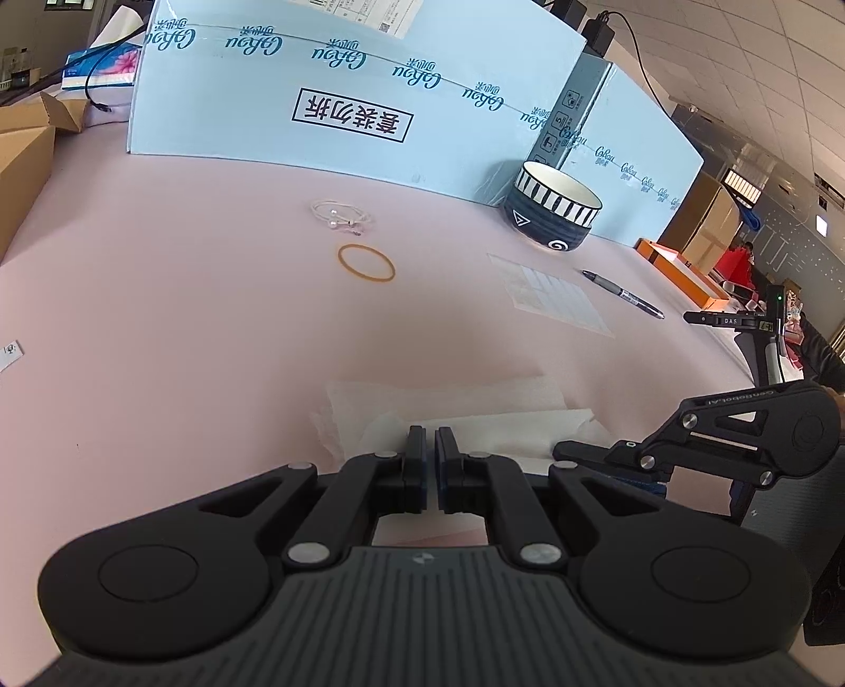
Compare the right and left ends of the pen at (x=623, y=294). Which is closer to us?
Left
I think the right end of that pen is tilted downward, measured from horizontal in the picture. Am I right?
Yes
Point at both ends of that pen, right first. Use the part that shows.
(x=664, y=317) and (x=582, y=271)
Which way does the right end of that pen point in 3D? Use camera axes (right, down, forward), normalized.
(0.92, 0.37, 0.09)
